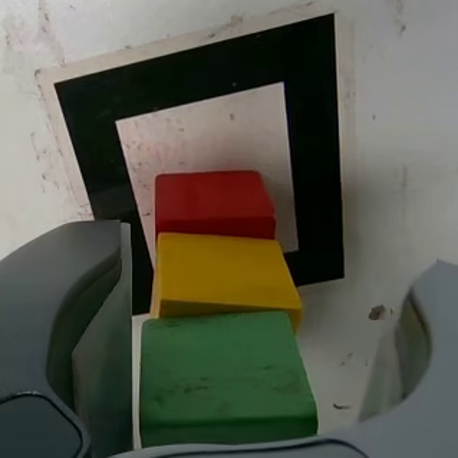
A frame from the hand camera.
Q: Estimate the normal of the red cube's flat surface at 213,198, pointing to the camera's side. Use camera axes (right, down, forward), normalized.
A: x=0.02, y=-0.88, z=-0.48
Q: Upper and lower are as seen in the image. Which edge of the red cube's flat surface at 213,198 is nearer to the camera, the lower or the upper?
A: lower
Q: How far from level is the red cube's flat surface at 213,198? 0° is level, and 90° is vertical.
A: 89 degrees
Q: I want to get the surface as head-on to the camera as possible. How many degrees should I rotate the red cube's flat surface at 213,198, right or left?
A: 0 degrees
